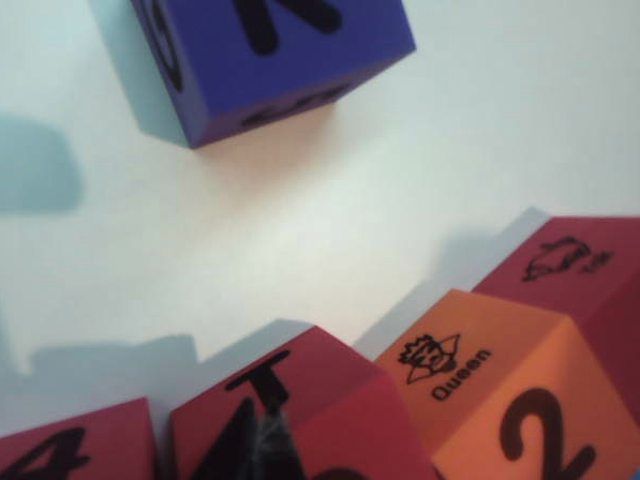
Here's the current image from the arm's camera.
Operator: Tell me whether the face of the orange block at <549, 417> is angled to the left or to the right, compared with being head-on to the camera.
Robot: right
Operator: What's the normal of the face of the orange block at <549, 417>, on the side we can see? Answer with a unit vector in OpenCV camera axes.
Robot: (0.35, 0.05, -0.94)
